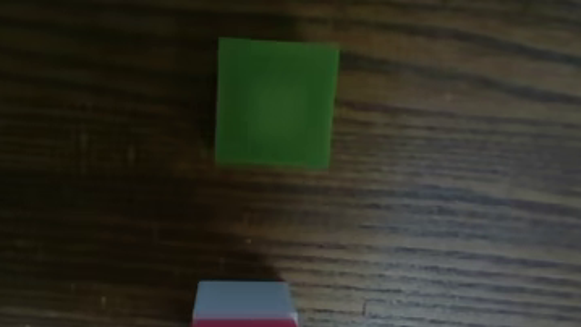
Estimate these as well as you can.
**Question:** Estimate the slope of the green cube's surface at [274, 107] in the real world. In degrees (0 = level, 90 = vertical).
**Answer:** 1 deg.

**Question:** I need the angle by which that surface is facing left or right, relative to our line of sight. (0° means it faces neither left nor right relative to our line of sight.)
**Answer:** Right by 5 deg.

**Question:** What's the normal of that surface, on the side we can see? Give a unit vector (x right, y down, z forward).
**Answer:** [0.11, 0.04, -0.99]

